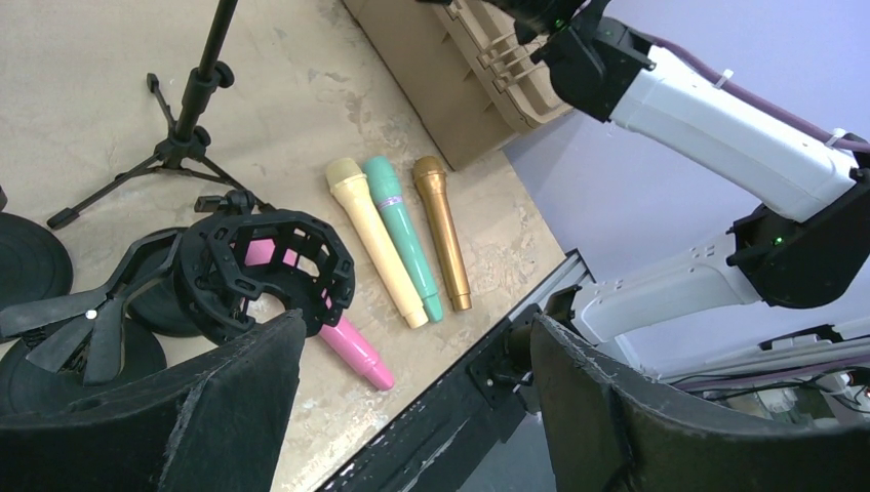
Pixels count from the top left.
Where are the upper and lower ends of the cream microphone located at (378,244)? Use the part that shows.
(336,161) and (420,326)
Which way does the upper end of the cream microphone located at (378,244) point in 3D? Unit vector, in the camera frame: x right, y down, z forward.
[-0.45, -0.89, -0.02]
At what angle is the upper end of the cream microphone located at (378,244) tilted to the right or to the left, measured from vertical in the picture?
27° to the left
